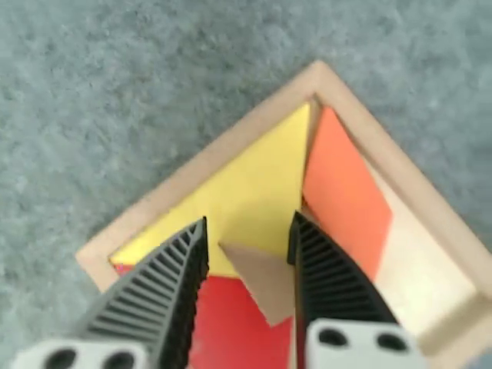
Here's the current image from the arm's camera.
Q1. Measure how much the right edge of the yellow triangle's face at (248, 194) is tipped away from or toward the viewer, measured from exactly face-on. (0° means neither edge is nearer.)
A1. 2 degrees toward

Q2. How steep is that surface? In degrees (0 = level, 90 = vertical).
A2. 1 degree

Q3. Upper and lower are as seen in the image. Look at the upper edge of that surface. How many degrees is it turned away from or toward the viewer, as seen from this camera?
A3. 0 degrees

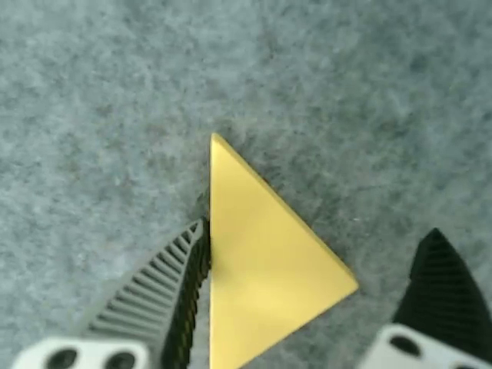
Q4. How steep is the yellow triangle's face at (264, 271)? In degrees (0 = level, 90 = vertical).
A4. 6 degrees

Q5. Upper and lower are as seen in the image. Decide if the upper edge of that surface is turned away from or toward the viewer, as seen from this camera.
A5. toward

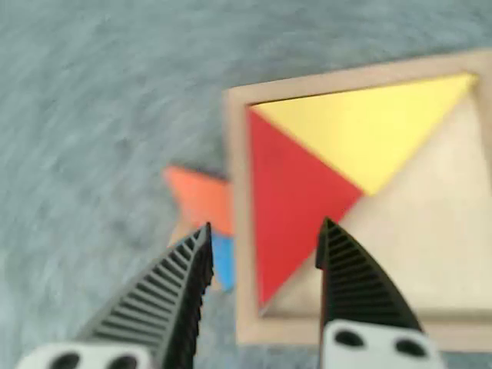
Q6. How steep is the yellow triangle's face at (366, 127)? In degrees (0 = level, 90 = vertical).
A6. 1 degree

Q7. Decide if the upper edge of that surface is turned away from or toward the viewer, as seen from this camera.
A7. away

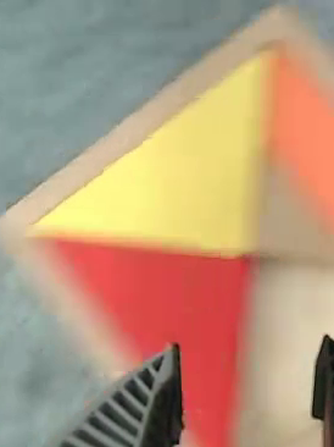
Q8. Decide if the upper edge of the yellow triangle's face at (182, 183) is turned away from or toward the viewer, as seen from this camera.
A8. away

